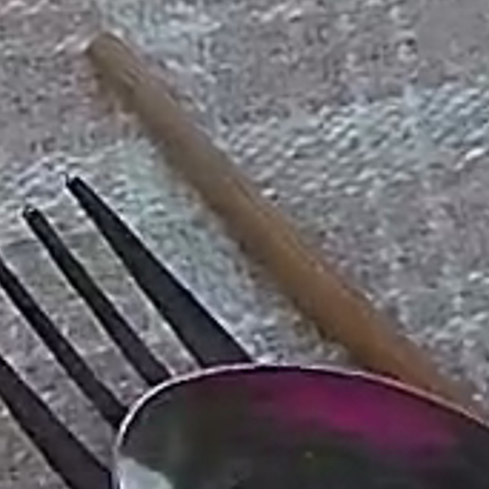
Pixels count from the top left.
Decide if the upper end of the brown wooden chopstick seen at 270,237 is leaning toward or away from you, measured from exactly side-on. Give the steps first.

Ends: upper 89,39; lower 460,426
Axis, lower to upper (right, down, forward): [-0.68, -0.69, 0.27]
Result: Away from me.

